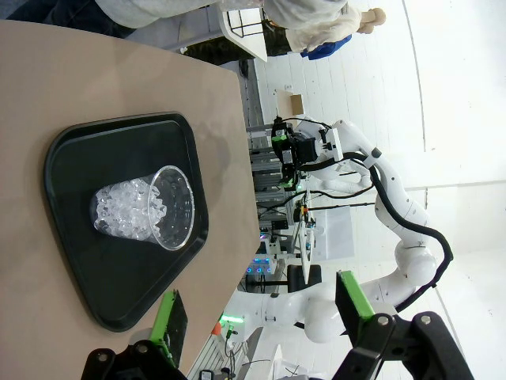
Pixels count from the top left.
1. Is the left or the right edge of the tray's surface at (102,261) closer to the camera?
Left
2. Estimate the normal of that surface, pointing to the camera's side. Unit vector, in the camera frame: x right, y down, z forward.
x=0.96, y=-0.05, z=-0.29
